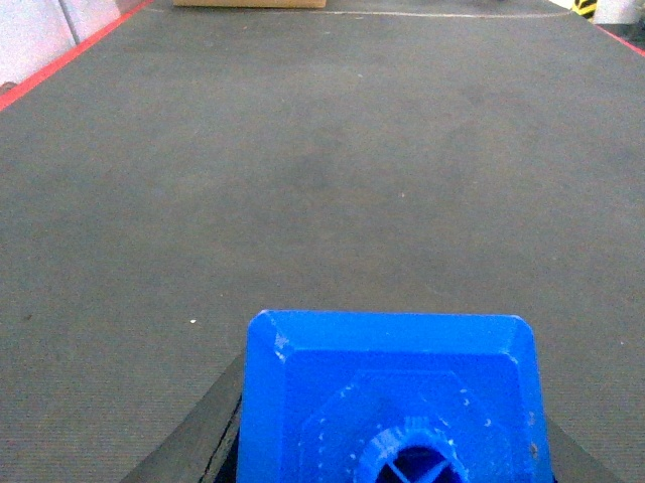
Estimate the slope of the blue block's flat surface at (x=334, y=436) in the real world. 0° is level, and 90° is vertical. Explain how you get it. Normal (right, down, forward): (0.02, -0.22, -0.97)
Up: (-0.01, -0.75, -0.66)
Result: 36°
